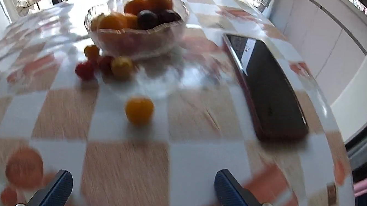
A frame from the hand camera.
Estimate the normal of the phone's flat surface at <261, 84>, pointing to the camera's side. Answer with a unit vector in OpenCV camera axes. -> x=0.10, y=-0.60, z=-0.79
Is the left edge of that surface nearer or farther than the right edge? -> nearer
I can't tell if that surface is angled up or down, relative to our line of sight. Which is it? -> up
